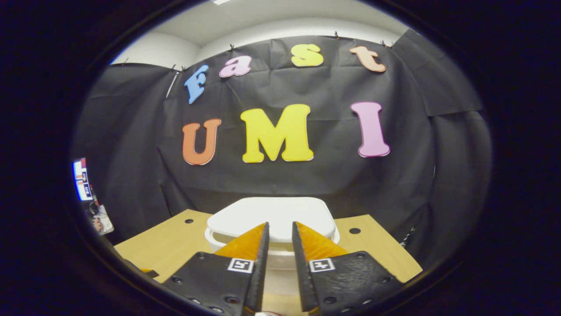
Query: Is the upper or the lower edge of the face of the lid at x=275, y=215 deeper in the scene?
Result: The upper edge
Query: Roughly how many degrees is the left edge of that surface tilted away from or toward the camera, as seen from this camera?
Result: 6 degrees away from the camera
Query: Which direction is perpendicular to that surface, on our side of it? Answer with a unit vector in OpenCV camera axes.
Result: (-0.03, -1.00, -0.02)
